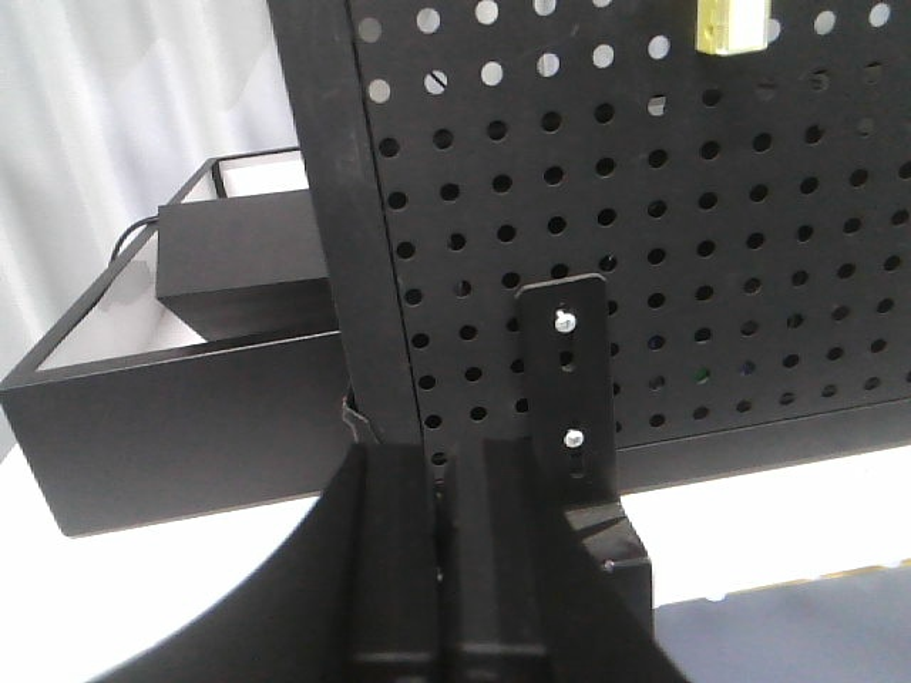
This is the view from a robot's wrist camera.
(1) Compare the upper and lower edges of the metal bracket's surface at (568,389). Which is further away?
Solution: the lower edge
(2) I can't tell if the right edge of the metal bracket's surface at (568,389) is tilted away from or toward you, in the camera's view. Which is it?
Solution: away from me
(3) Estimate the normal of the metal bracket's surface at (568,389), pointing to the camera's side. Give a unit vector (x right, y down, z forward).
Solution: x=0.12, y=0.43, z=-0.89
